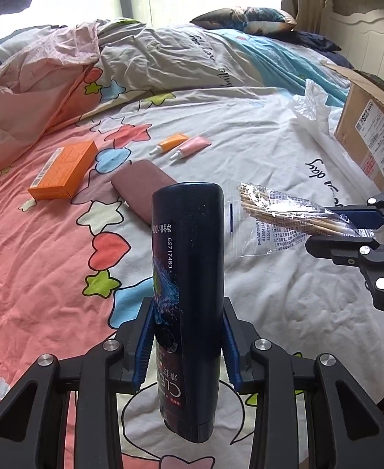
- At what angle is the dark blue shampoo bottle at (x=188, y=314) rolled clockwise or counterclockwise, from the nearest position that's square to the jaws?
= 0 degrees
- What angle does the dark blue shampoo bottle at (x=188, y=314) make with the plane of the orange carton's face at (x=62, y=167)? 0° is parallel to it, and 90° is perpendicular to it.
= 33 degrees
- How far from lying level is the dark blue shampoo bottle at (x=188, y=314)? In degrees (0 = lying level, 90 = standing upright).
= 32 degrees
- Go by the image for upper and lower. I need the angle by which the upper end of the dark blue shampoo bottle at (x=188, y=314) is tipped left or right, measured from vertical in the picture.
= 0 degrees
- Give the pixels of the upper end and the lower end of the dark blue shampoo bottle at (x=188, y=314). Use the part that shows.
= (x=188, y=182) and (x=186, y=442)
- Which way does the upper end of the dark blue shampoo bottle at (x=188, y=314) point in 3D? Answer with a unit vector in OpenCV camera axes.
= x=0.00, y=-1.00, z=0.00
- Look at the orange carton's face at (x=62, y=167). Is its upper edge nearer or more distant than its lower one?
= more distant
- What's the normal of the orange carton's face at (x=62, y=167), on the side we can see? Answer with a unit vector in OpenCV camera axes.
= x=-0.06, y=-0.54, z=-0.84
